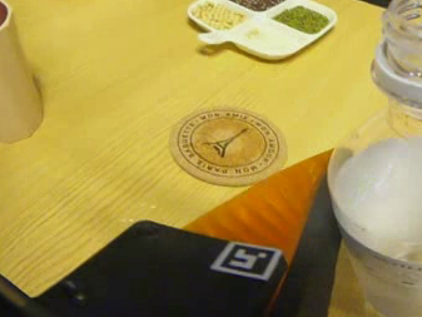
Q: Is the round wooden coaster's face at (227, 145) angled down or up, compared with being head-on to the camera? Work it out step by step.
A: Normal (right, down, forward): x=-0.09, y=-0.66, z=-0.74
Result: Up
